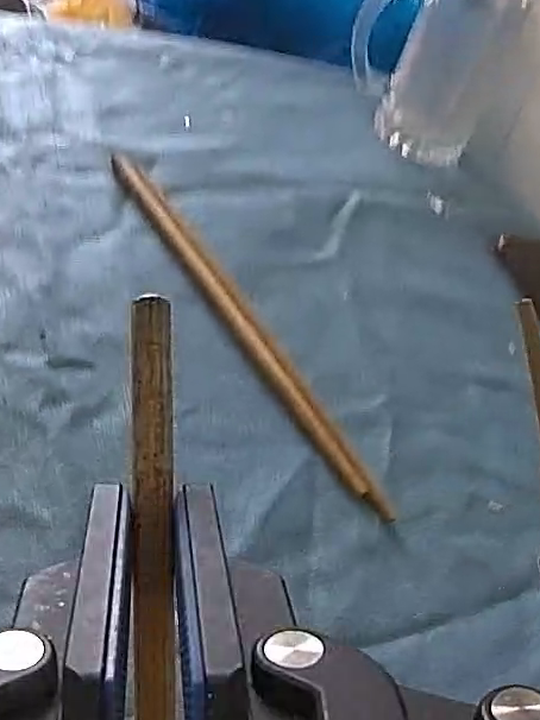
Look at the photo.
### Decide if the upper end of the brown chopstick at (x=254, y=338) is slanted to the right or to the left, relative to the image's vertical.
To the left.

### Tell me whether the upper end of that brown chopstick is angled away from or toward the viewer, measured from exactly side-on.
Away from the viewer.

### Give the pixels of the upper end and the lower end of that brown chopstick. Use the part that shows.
(x=115, y=153) and (x=388, y=525)

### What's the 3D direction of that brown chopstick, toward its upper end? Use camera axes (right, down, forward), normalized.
[-0.54, -0.73, 0.42]

